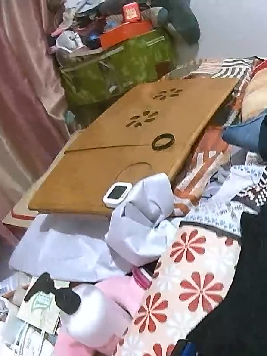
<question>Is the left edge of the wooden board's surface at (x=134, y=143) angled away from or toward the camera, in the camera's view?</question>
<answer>away</answer>
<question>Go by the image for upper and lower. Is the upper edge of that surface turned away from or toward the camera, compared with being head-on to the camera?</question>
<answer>away</answer>
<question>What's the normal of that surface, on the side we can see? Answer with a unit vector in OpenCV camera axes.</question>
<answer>[-0.36, -0.73, -0.57]</answer>
